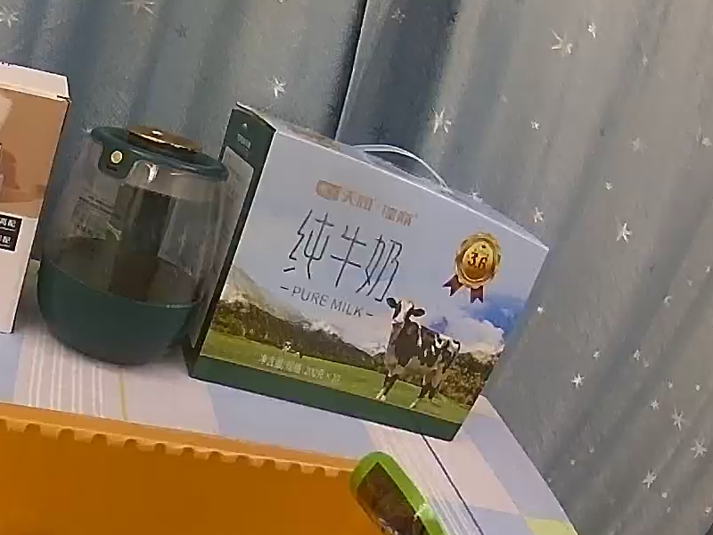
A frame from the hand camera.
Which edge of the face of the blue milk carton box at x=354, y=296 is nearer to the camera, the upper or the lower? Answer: upper
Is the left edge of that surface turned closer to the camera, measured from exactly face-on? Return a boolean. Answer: true
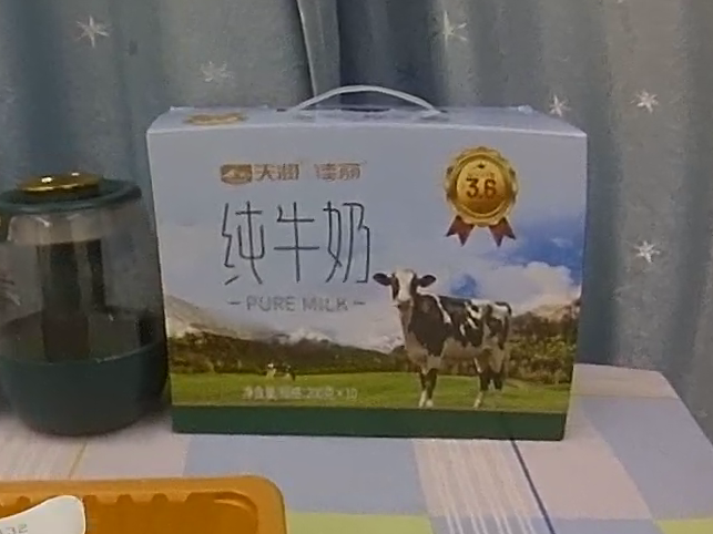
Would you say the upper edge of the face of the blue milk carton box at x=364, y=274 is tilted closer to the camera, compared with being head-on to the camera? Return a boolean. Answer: true
